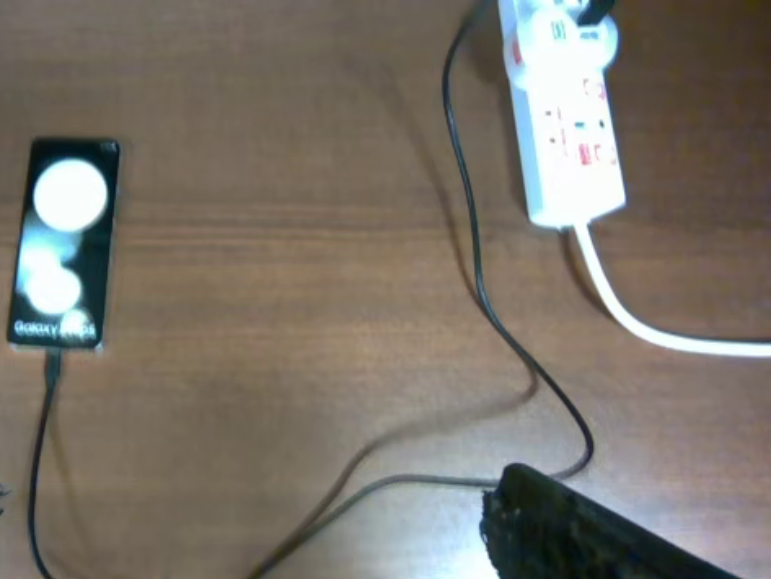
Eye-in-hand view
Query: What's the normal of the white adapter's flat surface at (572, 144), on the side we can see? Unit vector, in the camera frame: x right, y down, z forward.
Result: x=0.21, y=-0.14, z=-0.97
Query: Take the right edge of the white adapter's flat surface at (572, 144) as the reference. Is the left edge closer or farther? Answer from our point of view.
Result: Closer
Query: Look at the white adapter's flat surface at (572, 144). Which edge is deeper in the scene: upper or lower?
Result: The upper edge
